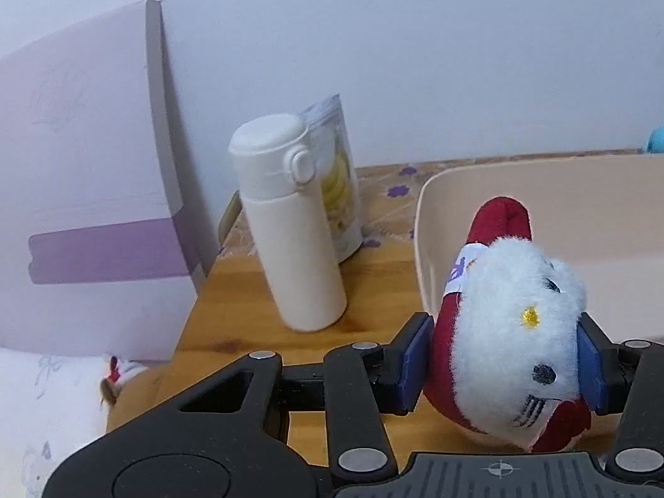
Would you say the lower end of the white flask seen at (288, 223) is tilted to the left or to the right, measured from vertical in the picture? Right
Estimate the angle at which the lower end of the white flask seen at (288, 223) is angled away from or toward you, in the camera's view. 33 deg away
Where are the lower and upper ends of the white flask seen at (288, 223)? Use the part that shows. (323, 327) and (261, 117)
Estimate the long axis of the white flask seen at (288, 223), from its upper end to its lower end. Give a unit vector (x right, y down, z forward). [0.21, 0.79, 0.58]
